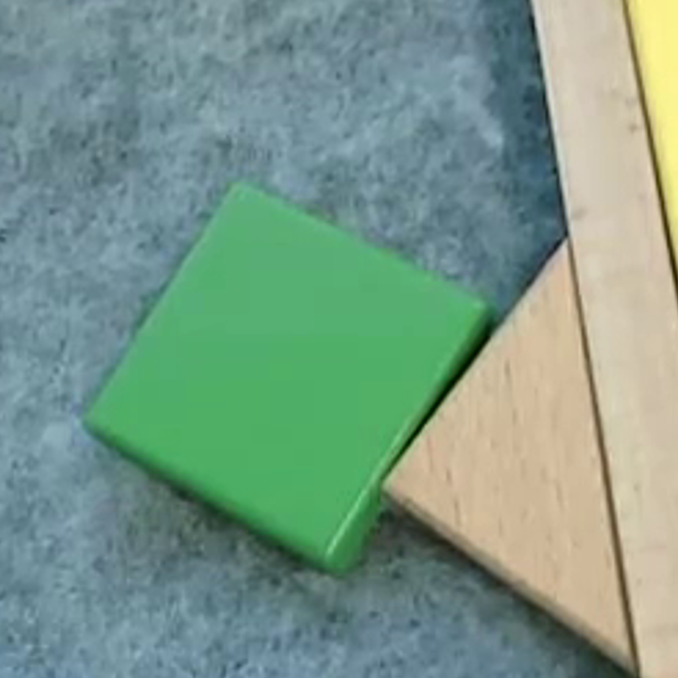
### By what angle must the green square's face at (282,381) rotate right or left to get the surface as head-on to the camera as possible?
Turn it right by 16°.

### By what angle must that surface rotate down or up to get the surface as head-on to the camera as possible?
Turn it down by 20°.

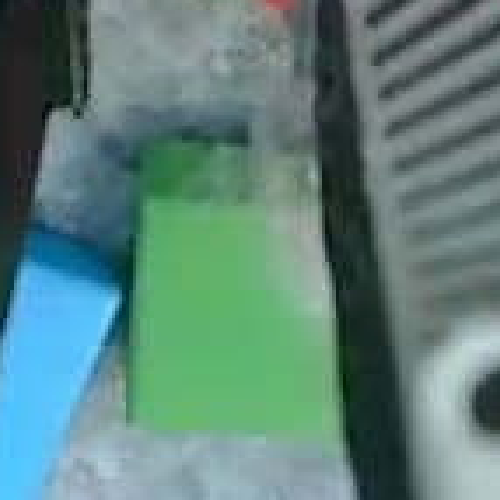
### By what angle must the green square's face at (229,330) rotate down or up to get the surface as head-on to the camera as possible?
Turn it up by 52°.

